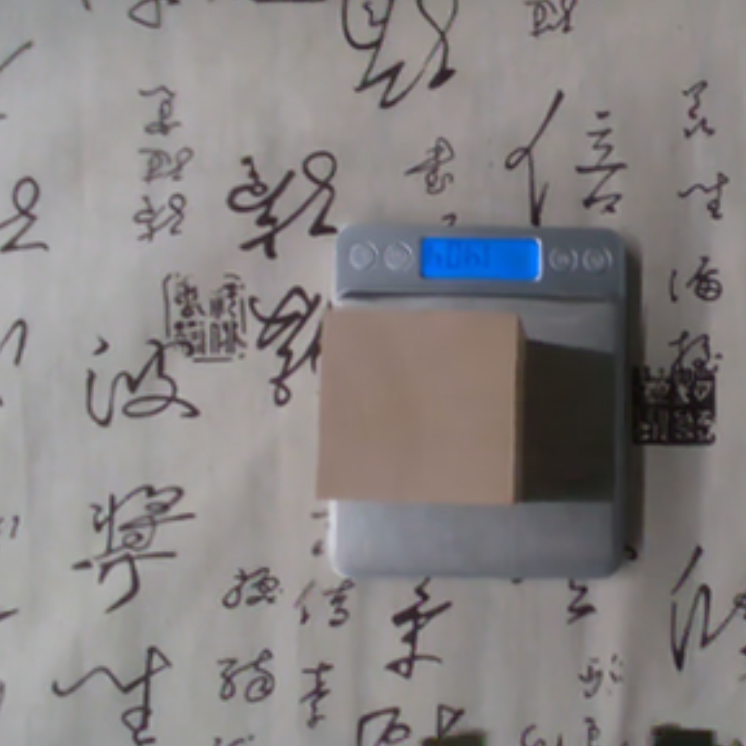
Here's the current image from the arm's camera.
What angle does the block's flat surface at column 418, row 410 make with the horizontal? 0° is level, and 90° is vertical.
3 deg
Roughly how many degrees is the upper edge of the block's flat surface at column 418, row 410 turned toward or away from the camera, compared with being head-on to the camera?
6 deg away
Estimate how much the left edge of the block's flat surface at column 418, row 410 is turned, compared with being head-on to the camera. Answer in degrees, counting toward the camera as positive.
-7
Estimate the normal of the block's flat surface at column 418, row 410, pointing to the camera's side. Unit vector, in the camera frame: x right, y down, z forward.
[-0.16, -0.13, -0.98]
